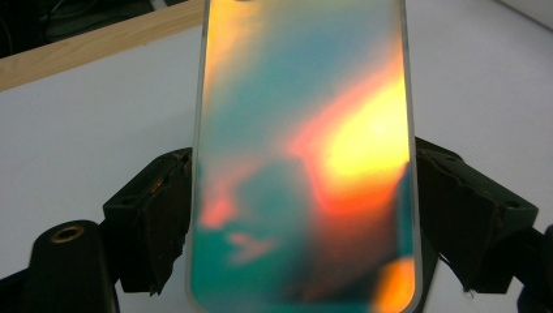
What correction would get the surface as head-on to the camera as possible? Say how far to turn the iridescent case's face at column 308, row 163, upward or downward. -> Turn it downward by 4°
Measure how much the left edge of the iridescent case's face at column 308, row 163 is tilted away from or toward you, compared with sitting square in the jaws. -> Toward me by 1°
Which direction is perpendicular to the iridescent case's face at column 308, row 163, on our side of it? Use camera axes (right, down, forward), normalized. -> (0.02, -0.09, -1.00)
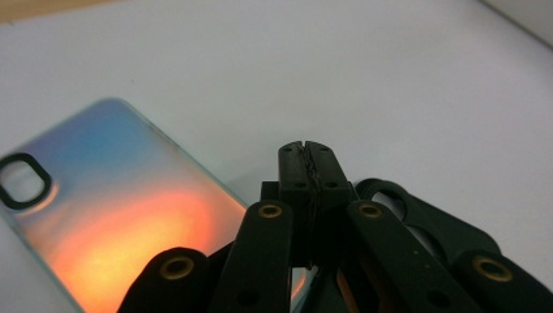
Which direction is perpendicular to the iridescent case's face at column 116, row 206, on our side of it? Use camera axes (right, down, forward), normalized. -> (0.12, -0.52, -0.85)
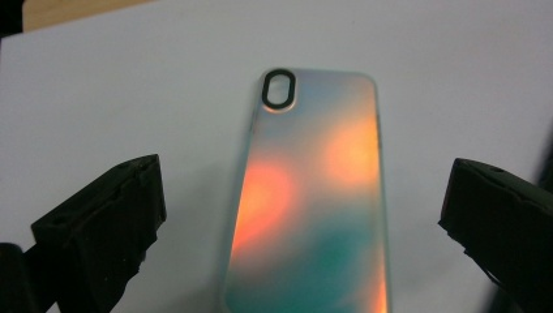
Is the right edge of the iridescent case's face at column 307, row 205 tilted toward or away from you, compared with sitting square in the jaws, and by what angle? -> 0°
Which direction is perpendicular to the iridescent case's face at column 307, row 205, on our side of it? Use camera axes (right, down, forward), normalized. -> (0.00, -0.47, -0.88)
